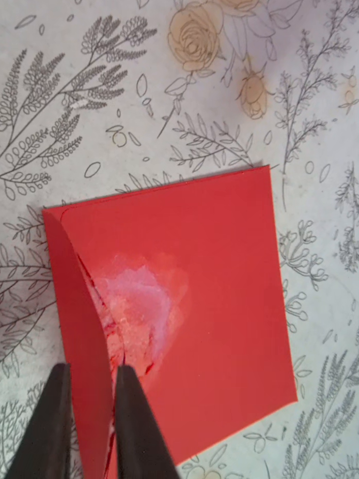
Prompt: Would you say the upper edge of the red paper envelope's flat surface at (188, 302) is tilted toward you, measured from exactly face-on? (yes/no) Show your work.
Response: Normal (right, down, forward): [0.57, 0.13, -0.81]
Result: yes

